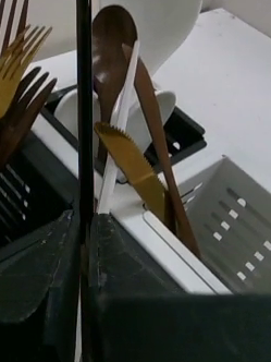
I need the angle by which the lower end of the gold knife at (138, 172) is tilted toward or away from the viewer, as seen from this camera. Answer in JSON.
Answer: {"direction": "away", "degrees": 46}
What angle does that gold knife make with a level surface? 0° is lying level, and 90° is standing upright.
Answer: 49°.
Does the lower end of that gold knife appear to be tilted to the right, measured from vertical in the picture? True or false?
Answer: True.
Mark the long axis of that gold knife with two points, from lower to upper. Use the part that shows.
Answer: (175, 226) and (101, 119)
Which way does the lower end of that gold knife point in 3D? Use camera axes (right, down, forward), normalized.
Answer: [0.41, 0.57, 0.71]
